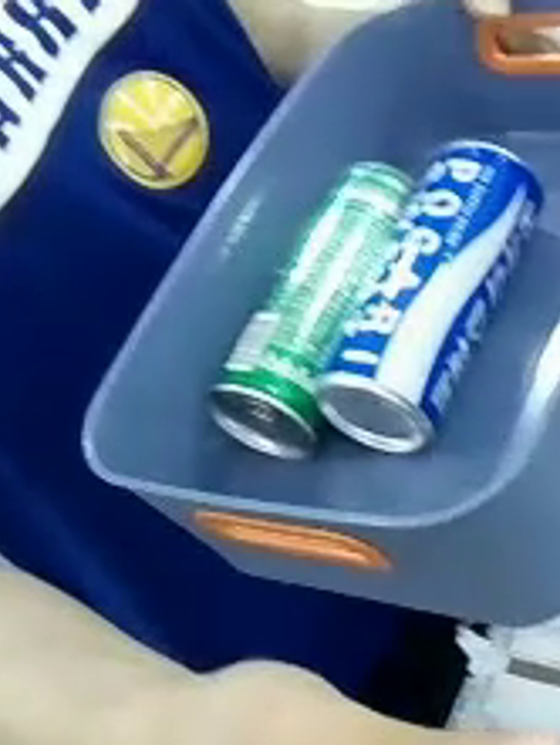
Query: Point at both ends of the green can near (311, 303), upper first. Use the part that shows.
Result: (385, 165) and (241, 443)
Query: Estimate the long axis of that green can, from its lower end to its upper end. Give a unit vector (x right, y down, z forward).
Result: x=0.40, y=-0.84, z=0.37
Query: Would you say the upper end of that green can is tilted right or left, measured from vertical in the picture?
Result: right
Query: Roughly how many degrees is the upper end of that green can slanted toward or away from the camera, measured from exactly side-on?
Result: 26° away
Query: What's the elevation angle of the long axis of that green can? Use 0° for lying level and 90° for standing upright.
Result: 4°
